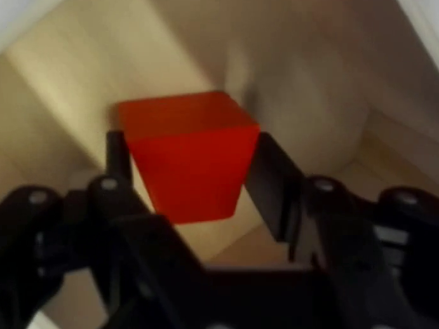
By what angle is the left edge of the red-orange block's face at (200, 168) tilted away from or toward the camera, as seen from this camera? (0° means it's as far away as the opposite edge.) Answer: Toward the camera by 17°.
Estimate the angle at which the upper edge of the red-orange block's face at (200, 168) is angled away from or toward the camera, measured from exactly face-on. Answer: Toward the camera by 36°.
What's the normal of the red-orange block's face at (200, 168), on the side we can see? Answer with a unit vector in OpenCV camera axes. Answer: [0.27, 0.56, -0.78]
